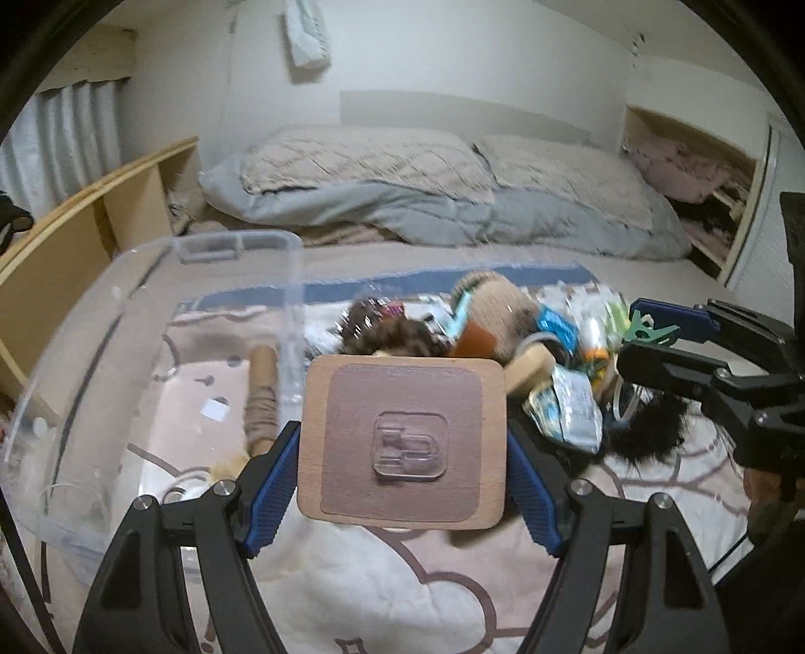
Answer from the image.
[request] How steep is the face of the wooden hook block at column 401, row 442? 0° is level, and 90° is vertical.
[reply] 29 degrees
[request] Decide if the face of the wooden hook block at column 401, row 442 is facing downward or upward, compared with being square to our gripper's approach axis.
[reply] upward
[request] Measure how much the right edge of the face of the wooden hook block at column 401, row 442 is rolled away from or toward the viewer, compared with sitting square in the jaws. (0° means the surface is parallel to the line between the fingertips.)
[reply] toward the viewer by 3 degrees
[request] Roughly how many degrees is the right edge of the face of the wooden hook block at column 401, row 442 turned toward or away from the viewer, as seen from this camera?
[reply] toward the viewer by 2 degrees
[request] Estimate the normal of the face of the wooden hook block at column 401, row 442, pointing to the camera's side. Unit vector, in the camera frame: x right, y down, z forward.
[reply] [-0.03, -0.36, -0.93]
